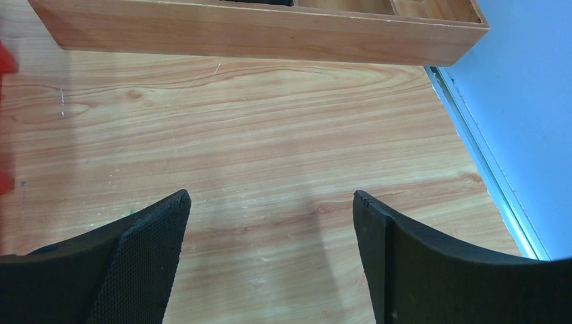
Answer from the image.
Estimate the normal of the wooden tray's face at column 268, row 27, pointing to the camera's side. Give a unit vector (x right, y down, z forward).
x=0.12, y=0.91, z=-0.39
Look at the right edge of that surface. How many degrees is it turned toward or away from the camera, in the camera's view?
Away by 7 deg
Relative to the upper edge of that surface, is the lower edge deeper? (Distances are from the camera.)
Yes
